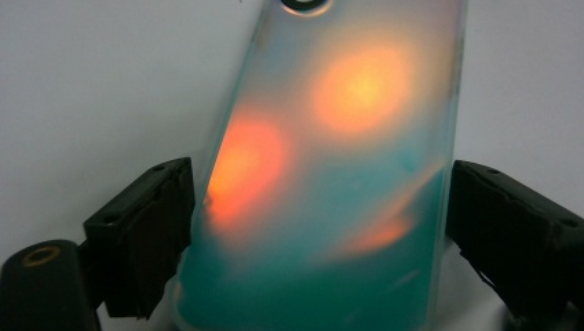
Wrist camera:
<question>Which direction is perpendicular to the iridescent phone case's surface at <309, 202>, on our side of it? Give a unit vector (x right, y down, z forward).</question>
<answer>(-0.09, -0.27, -0.96)</answer>
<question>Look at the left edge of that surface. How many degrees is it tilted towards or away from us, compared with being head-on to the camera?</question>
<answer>Away by 2 degrees.</answer>
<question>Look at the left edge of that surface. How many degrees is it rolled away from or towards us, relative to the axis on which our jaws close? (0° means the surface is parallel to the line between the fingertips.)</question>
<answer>Away by 5 degrees.</answer>
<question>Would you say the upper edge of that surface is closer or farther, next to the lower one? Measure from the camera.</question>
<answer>Farther.</answer>
